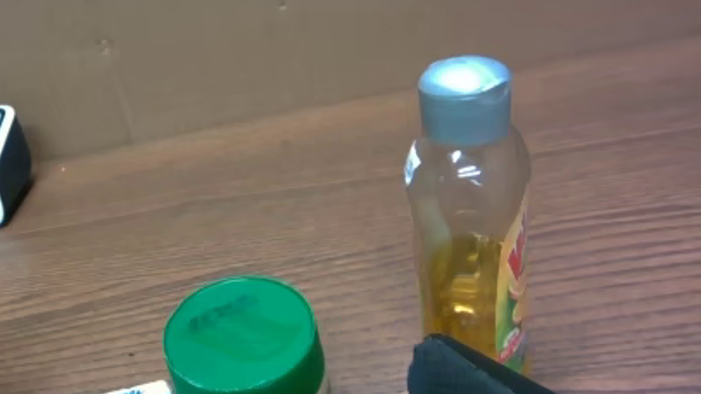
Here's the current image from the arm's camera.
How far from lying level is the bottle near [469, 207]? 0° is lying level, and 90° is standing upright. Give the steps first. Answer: Ends: upper [465, 56]; lower [472, 365]
Axis, lower to upper (right, down, forward): (-0.07, -0.90, -0.42)
Up: (-0.11, -0.84, -0.54)
Result: 82°
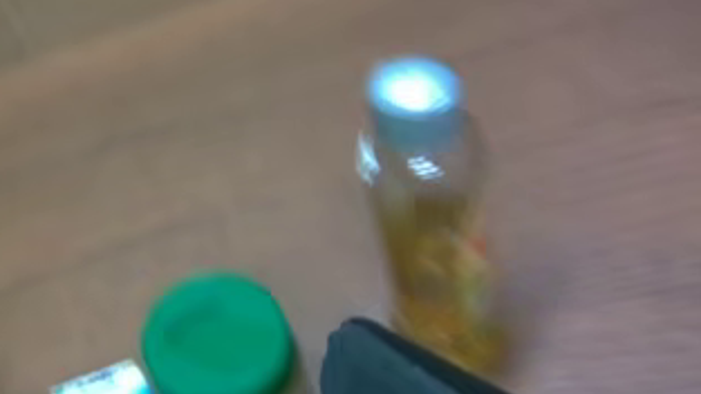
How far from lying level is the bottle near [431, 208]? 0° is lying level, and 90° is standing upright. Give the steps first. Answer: Ends: upper [410, 57]; lower [452, 371]
Axis, lower to upper (right, down, forward): (-0.11, -0.75, -0.65)
Up: (-0.13, -0.65, -0.75)
Result: 82°
